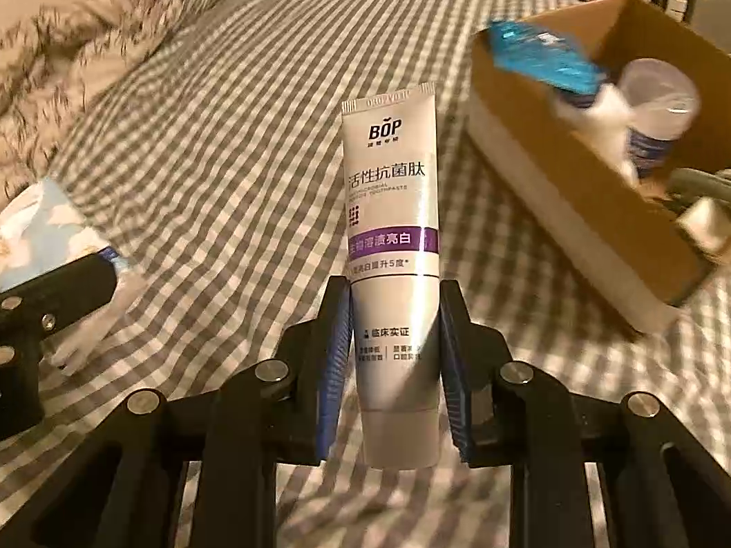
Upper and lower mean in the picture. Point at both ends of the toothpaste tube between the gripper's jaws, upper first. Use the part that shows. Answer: (384, 84) and (404, 469)
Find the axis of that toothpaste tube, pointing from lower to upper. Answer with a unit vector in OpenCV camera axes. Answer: [-0.04, -0.99, 0.13]
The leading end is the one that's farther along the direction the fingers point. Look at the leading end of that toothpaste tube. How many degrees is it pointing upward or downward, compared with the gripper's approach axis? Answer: Up by 55 degrees.
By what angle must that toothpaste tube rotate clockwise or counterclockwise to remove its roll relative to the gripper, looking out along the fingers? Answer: Turn it CW by 4 degrees.
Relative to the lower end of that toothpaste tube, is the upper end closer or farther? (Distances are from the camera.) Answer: Farther.
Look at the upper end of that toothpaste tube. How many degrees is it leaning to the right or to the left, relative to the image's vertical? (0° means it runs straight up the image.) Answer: Left by 3 degrees.
